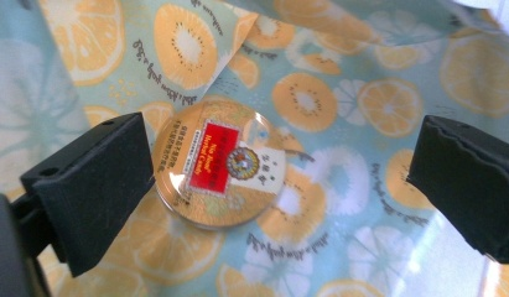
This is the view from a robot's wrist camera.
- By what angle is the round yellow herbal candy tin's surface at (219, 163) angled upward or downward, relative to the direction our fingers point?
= 40 degrees up
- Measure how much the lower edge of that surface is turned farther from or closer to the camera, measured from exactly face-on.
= 19 degrees closer
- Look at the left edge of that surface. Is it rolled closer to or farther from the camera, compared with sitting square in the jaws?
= closer
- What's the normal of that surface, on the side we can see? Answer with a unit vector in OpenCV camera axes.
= (0.16, -0.37, -0.91)
